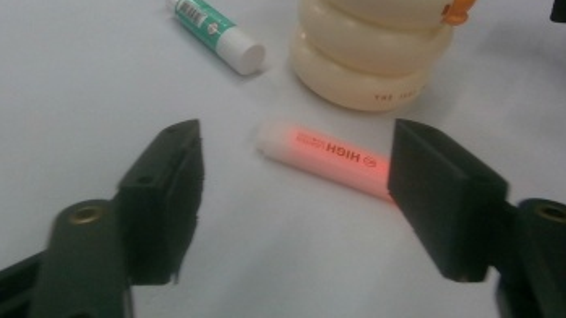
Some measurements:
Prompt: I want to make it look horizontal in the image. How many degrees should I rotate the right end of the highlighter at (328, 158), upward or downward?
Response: turn it up by 21 deg

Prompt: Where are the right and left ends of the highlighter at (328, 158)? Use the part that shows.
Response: (399, 185) and (262, 133)

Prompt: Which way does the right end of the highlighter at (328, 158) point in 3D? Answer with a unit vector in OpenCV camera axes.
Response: [0.93, 0.35, -0.05]

